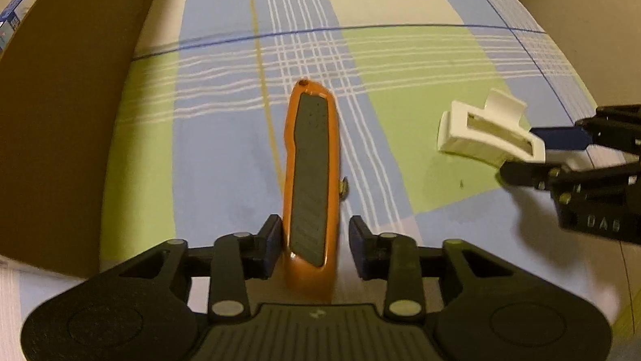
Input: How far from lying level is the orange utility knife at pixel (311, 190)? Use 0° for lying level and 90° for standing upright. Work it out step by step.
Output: Ends: upper (315, 79); lower (308, 301)
Axis, lower to upper (right, down, forward): x=0.02, y=-0.92, z=0.39
Up: x=0.09, y=-0.36, z=-0.93
Result: 2°
